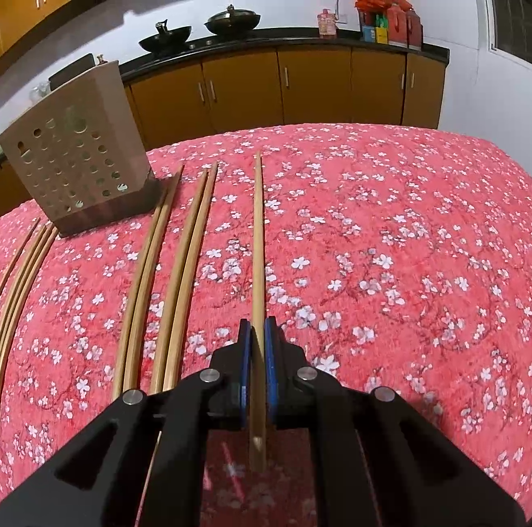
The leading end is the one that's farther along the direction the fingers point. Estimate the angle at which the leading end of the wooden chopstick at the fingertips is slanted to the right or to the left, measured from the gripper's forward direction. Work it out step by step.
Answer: Ends: upper (258, 152); lower (258, 471)
Axis, lower to upper (right, down, forward): x=-0.02, y=-0.78, z=0.63
Fingers: x=-0.03, y=-0.26, z=0.97
Result: 0 degrees
